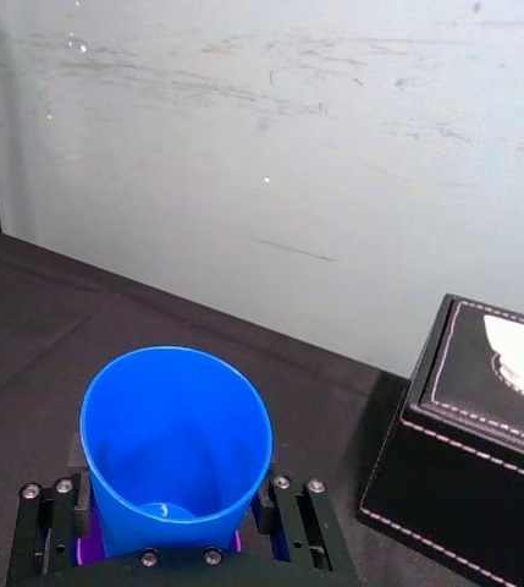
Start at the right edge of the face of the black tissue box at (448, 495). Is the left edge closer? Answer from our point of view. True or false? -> false
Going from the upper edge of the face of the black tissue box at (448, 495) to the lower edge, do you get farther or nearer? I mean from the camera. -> farther
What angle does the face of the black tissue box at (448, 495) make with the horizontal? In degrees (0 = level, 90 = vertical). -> 90 degrees
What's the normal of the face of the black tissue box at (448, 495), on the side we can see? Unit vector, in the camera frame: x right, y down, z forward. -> x=-0.41, y=0.44, z=-0.80
